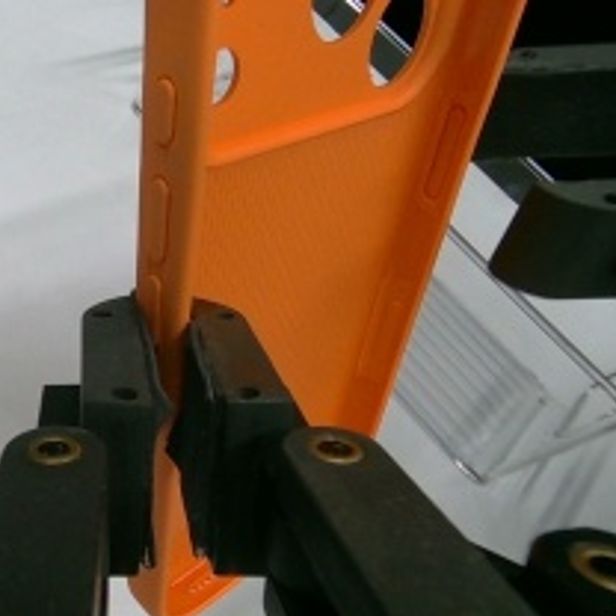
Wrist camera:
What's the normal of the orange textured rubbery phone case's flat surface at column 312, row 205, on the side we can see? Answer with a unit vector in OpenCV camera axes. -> [0.65, 0.51, -0.57]
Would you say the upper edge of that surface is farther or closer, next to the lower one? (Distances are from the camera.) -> Closer
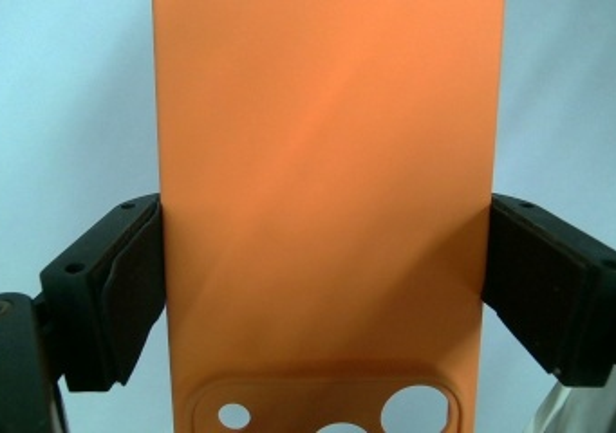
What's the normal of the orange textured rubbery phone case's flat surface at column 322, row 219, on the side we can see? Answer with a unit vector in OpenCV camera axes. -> [0.06, 0.13, -0.99]
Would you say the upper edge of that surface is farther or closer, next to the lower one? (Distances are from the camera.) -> Closer
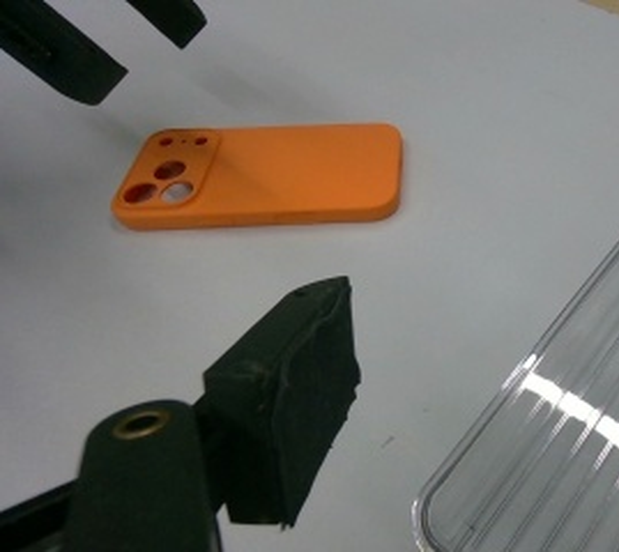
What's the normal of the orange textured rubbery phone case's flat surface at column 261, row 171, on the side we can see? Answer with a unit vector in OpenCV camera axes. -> [-0.24, -0.60, -0.76]
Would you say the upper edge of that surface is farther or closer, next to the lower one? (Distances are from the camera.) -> Farther
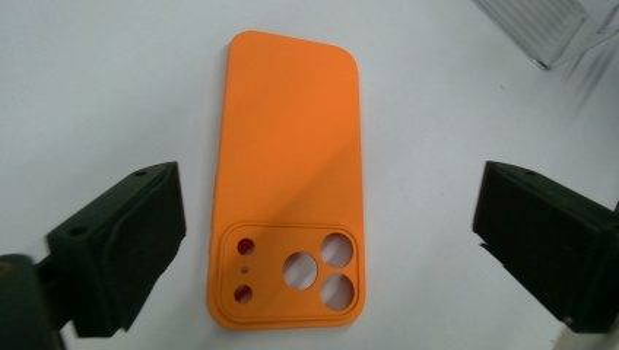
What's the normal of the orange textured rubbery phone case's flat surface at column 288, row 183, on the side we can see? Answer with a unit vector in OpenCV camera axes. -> [0.27, -0.26, -0.93]
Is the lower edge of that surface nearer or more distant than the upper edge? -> Nearer
